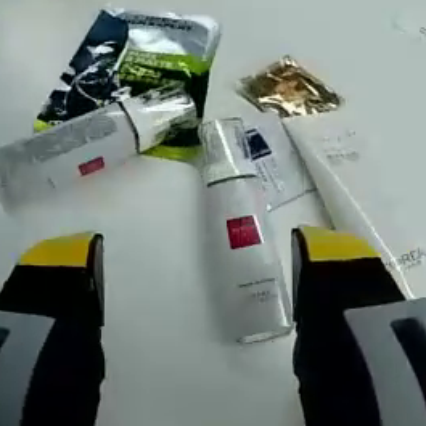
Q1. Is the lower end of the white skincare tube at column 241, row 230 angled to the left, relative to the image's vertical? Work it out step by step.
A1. Ends: lower column 264, row 339; upper column 217, row 119
Result: no

